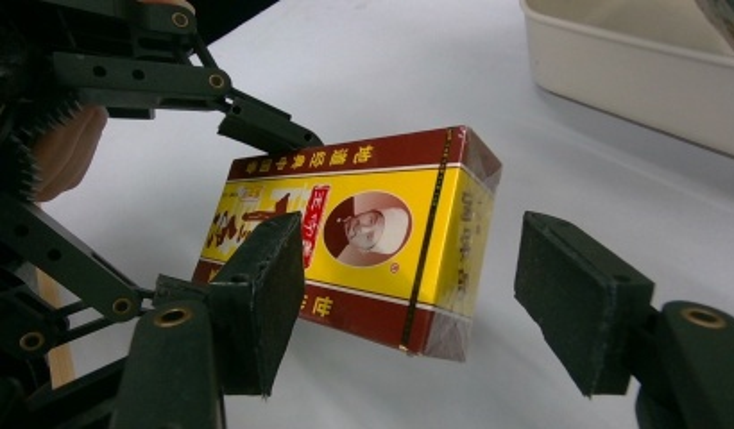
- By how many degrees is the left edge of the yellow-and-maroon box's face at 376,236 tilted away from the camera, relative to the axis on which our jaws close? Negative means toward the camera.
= 40
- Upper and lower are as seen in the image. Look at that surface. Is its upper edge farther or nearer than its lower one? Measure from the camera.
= farther
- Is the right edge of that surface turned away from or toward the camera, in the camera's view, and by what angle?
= 42 degrees toward
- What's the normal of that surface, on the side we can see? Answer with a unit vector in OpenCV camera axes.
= (-0.65, -0.33, -0.68)
